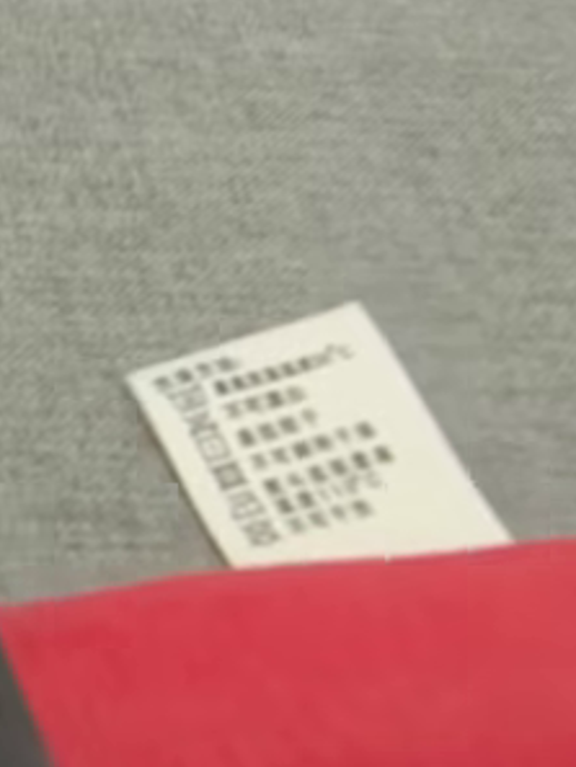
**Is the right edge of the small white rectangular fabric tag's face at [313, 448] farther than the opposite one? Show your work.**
Normal (right, down, forward): (0.32, -0.65, -0.69)
Result: Yes

